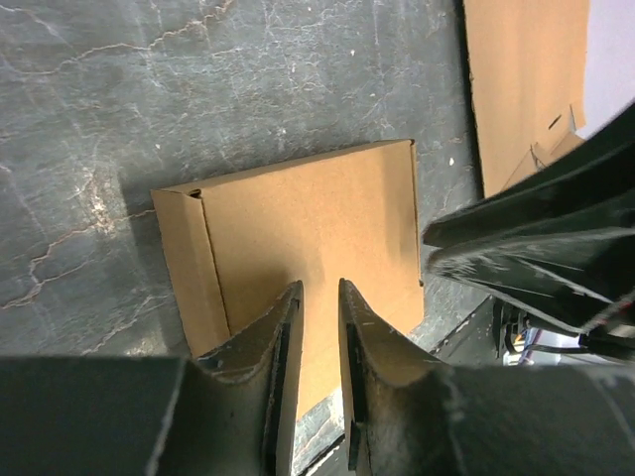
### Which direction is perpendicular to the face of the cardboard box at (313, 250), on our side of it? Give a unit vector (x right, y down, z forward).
x=0.72, y=0.13, z=-0.68

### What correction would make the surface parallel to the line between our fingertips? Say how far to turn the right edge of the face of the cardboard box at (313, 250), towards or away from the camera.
turn it 47° towards the camera

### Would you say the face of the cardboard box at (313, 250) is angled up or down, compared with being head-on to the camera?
down

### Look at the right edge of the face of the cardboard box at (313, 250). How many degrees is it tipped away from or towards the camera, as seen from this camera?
46° away

